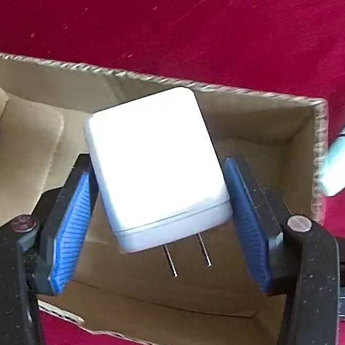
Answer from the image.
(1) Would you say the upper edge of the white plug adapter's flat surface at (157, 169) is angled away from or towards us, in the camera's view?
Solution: Away.
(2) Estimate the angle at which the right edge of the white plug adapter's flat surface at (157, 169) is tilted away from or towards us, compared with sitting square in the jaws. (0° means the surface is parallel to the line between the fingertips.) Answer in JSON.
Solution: {"direction": "towards", "degrees": 1}
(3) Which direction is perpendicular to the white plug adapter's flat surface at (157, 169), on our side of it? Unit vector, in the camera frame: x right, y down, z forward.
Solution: [0.02, -0.15, -0.99]
